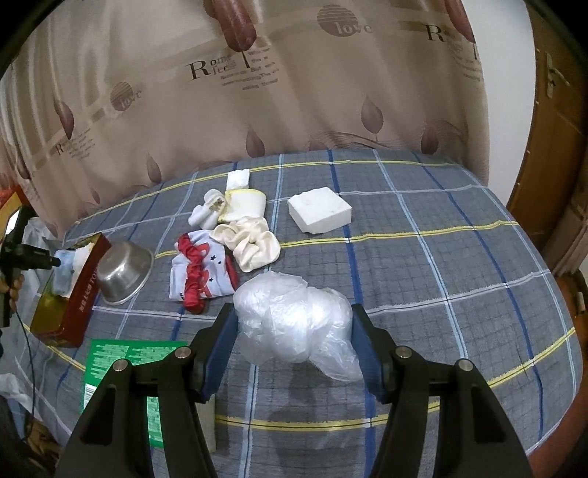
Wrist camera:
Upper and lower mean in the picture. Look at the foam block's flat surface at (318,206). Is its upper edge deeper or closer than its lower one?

Deeper

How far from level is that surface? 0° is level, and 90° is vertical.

2°

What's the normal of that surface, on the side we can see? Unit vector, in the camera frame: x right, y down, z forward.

x=-0.10, y=-0.71, z=-0.70

